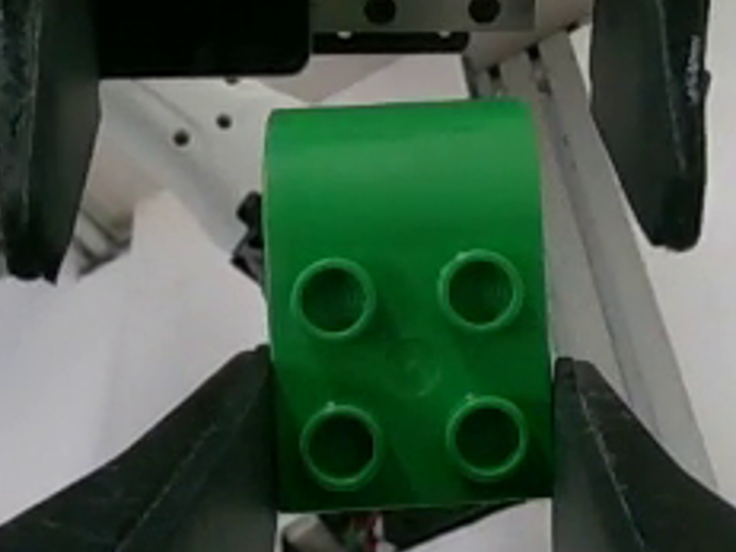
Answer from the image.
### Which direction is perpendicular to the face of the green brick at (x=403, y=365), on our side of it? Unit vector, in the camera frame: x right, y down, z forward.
[-0.04, 0.11, -0.99]

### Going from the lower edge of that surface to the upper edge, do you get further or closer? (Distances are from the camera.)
Closer.

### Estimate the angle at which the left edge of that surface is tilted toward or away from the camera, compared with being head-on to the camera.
Away from the camera by 1°.

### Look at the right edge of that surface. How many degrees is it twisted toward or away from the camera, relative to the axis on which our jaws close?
Away from the camera by 2°.

